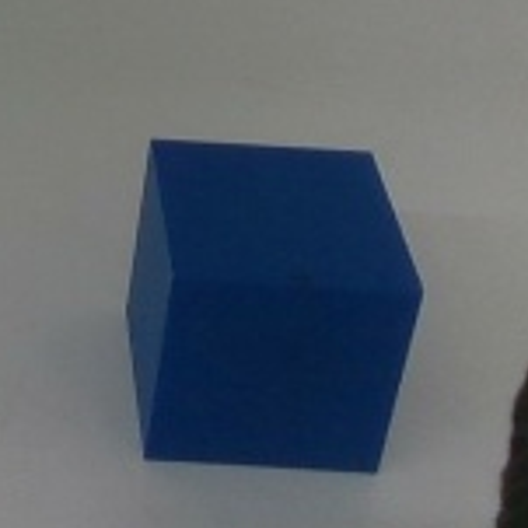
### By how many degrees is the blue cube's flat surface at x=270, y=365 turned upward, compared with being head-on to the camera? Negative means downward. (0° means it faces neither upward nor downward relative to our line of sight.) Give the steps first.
Normal (right, down, forward): x=0.13, y=0.65, z=-0.75
Result: -44

